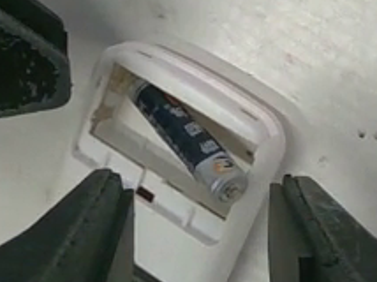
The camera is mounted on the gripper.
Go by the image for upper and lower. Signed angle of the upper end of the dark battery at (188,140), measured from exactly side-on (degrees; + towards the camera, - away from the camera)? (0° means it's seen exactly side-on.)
-30
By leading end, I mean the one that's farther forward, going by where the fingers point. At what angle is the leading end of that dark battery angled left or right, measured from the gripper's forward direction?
37° left
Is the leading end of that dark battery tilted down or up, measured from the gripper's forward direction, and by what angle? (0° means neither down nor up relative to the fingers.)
0°
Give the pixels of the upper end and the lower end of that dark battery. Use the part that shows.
(137,83) and (238,196)
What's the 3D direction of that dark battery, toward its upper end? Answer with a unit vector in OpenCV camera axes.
x=-0.58, y=-0.65, z=0.49
